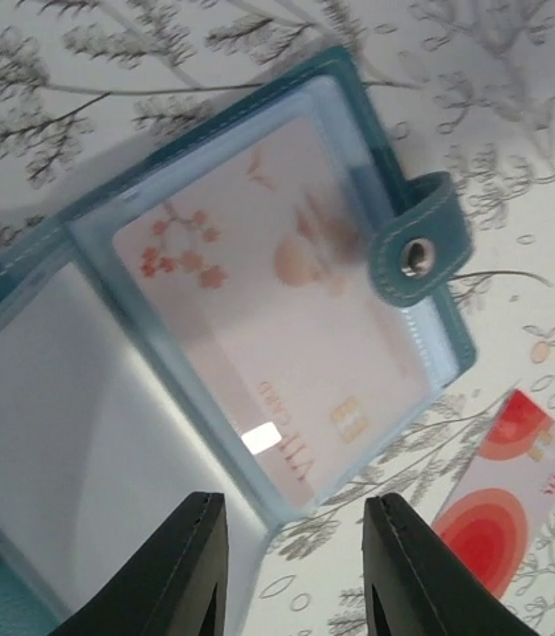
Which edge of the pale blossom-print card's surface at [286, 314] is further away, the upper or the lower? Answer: the lower edge
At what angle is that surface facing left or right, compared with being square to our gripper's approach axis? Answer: 28° right
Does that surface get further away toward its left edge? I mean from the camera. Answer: no
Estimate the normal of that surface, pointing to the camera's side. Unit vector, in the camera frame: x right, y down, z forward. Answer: x=0.43, y=0.19, z=-0.88
